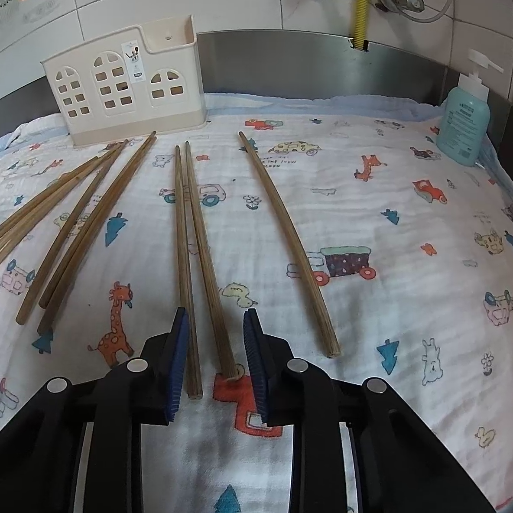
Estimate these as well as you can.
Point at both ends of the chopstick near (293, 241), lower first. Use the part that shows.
(336, 356) and (240, 130)

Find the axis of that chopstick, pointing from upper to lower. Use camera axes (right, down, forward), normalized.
[0.22, 0.76, -0.62]

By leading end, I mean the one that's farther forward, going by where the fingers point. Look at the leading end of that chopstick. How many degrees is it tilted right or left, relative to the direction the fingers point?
8 deg left

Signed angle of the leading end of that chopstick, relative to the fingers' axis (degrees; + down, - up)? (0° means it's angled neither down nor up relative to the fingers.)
-33

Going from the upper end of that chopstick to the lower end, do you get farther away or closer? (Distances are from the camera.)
Closer

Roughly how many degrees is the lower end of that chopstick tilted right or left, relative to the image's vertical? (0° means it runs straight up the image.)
23 deg right

